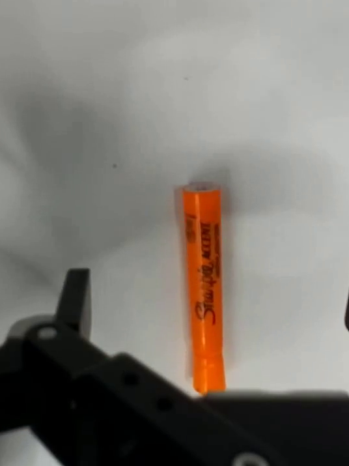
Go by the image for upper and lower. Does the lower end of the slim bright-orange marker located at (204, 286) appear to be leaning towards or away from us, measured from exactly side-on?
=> away
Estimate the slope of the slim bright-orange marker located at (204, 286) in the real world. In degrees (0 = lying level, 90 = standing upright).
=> 1 degree
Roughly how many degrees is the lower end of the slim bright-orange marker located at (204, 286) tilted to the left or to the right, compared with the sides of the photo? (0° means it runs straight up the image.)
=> 2 degrees right
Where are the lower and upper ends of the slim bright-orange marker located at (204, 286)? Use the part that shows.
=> (208, 394) and (200, 184)
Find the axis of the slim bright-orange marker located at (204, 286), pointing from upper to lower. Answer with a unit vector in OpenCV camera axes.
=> (0.05, 0.93, 0.37)
